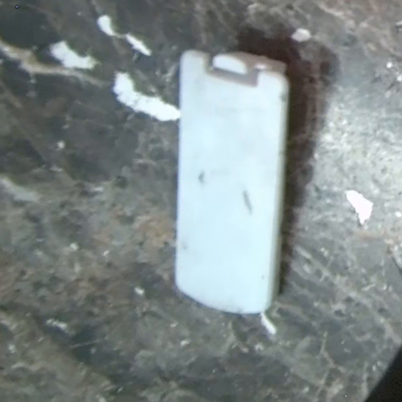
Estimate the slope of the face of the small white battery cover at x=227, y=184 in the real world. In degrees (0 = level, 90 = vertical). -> 6°
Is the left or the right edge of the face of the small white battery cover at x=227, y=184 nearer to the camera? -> right
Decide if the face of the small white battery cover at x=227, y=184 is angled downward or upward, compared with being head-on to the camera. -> down
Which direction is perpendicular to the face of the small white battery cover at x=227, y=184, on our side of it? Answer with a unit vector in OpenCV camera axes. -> (-0.63, 0.46, -0.62)
